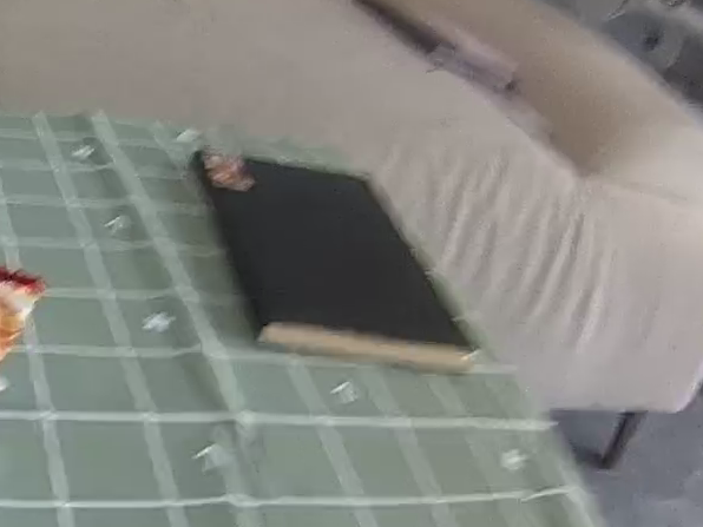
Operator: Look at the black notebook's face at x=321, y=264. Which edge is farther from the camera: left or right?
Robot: right
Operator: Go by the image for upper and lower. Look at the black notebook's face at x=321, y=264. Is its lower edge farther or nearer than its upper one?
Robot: nearer
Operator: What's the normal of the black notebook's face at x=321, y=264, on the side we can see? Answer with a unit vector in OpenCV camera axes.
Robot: (0.32, -0.83, -0.46)
